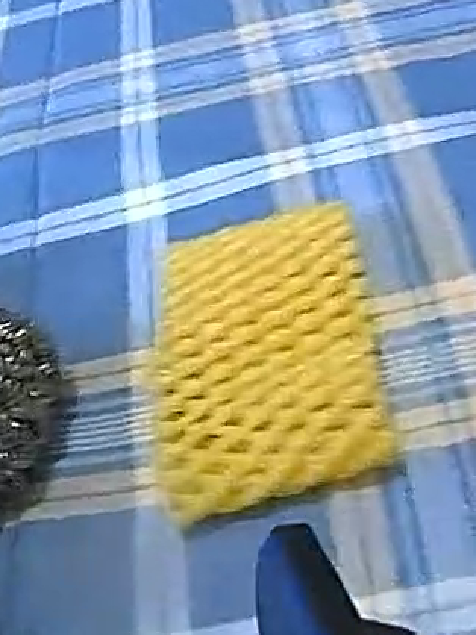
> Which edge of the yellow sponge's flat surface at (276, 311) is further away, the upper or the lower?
upper
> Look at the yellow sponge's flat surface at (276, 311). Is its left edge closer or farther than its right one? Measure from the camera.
farther
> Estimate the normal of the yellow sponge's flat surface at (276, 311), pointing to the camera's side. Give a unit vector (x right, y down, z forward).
[-0.23, -0.61, -0.76]
